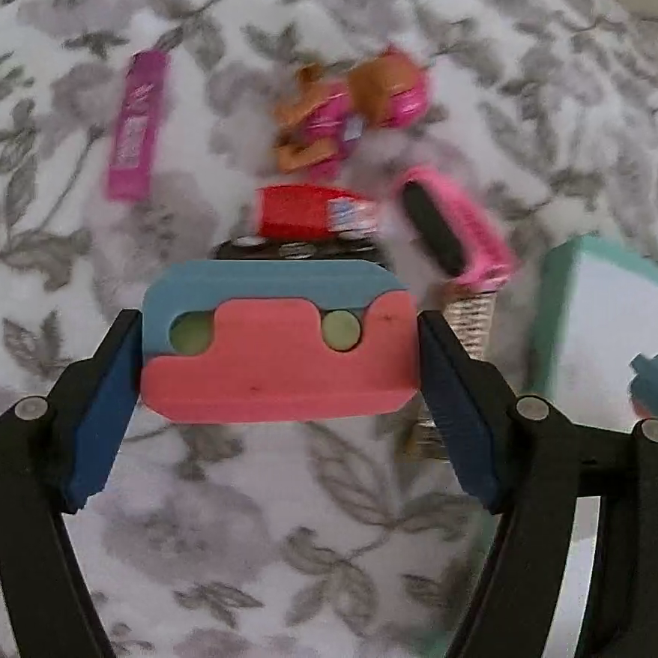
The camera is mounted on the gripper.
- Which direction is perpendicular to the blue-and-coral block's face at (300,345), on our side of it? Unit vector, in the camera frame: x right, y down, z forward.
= x=0.21, y=-0.11, z=-0.97
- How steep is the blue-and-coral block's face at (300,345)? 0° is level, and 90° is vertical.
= 1°.
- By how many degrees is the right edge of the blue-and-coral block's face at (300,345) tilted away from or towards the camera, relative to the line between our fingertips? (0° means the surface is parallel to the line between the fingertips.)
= 5° away.
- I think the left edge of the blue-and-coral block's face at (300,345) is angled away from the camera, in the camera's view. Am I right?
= No.
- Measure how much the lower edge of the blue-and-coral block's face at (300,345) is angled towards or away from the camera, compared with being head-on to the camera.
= 4° towards.
